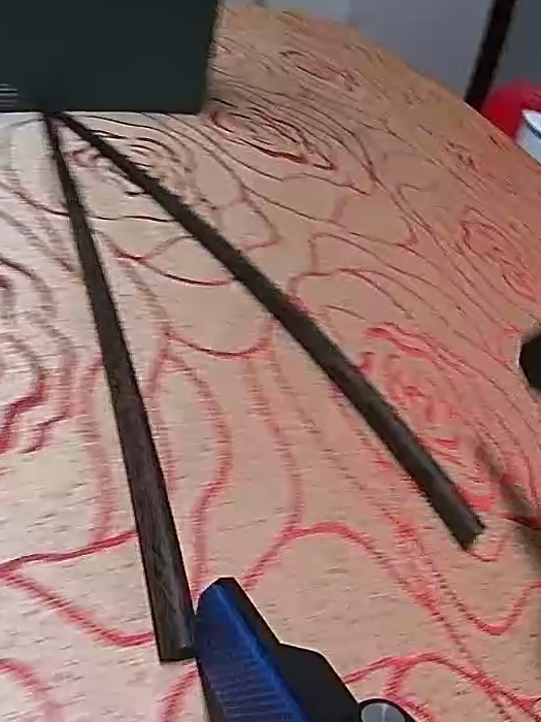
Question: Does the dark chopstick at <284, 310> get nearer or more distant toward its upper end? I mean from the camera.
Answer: More distant.

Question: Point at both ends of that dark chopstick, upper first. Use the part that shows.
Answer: <57, 111> and <476, 540>

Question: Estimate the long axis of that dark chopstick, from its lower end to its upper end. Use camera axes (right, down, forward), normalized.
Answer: x=-0.61, y=-0.66, z=0.43

